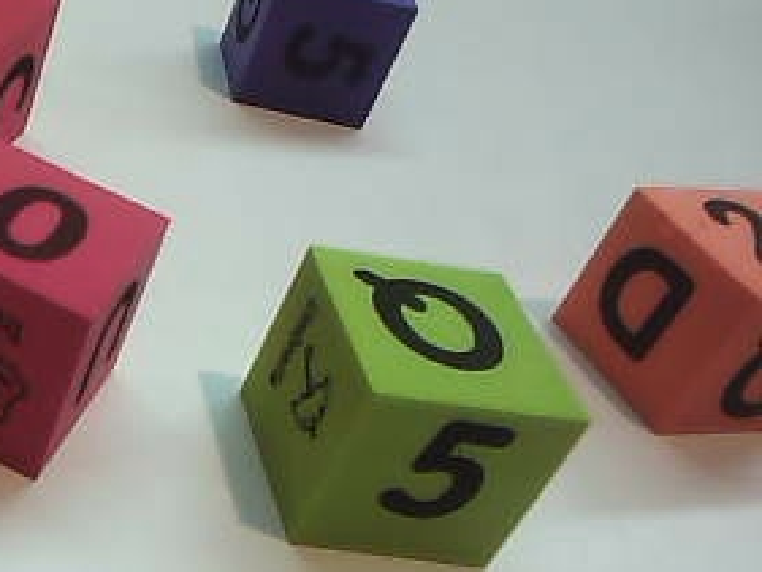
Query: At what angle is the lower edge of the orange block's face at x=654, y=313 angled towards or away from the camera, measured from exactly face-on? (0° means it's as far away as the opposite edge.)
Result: 0 deg
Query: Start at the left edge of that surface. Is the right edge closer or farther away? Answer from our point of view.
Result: closer
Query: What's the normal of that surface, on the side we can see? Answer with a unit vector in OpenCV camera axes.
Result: (-0.80, -0.01, -0.60)
